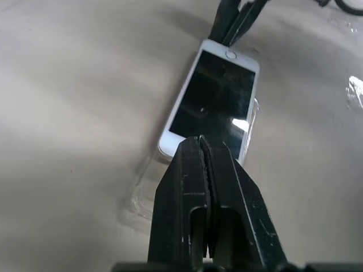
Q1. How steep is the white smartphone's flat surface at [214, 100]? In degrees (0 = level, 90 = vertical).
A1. 3 degrees

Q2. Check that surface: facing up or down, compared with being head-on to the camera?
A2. up

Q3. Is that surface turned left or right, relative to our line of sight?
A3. right

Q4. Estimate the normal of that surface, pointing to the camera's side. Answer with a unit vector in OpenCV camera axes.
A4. [0.19, -0.46, -0.86]

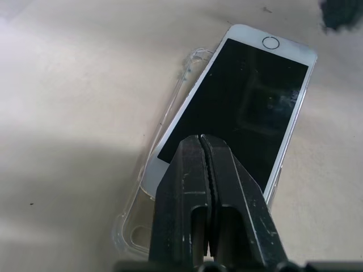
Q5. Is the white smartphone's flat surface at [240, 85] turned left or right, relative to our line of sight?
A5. right

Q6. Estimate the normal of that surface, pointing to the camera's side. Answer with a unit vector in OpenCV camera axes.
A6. [0.10, -0.35, -0.93]

